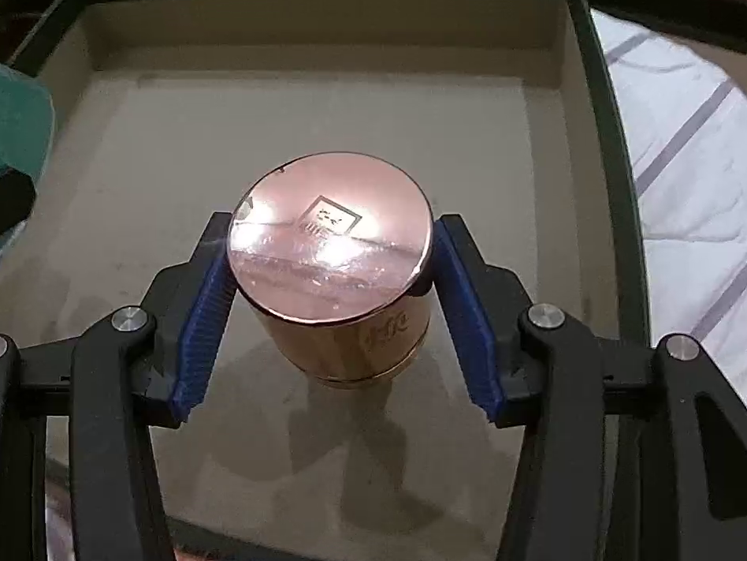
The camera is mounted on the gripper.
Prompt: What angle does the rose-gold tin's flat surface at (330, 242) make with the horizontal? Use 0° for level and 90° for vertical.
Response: 4 degrees

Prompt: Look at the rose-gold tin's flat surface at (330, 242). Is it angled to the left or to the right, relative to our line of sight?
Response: left

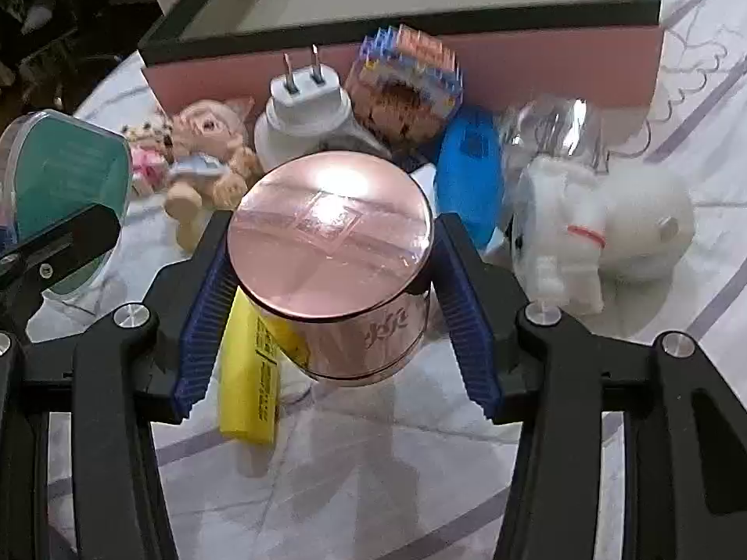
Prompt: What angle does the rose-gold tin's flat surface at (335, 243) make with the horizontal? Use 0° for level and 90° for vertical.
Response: 7 degrees

